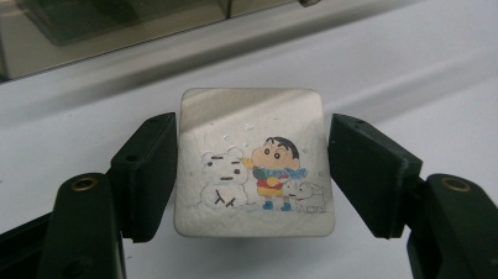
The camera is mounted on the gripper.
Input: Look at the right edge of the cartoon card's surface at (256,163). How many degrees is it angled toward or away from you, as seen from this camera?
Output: 5 deg away from me
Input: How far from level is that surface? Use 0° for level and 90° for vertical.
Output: 3 deg
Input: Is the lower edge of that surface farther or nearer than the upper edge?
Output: nearer
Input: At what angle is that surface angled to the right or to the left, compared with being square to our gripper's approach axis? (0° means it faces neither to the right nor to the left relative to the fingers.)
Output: 1 deg to the right
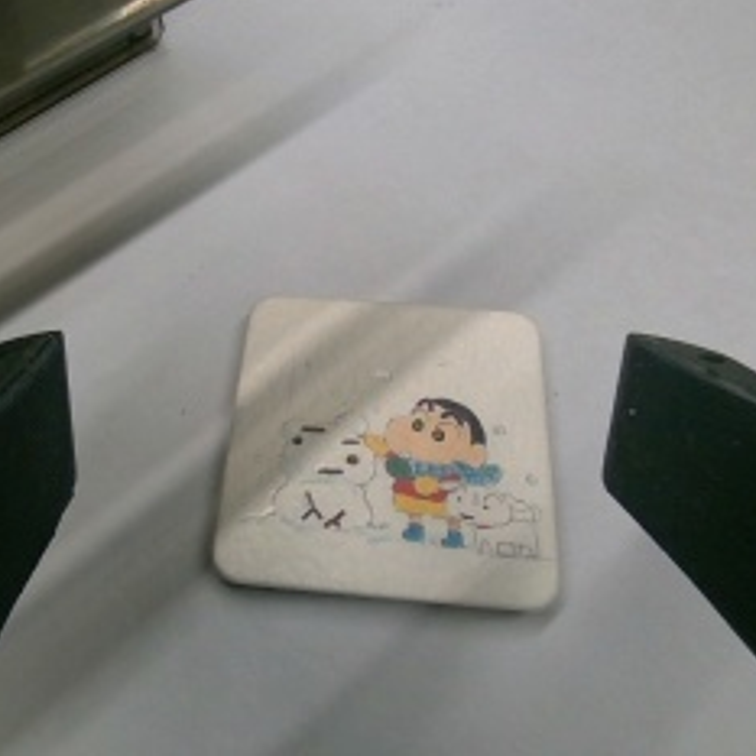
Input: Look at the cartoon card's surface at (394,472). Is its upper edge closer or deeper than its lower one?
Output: deeper
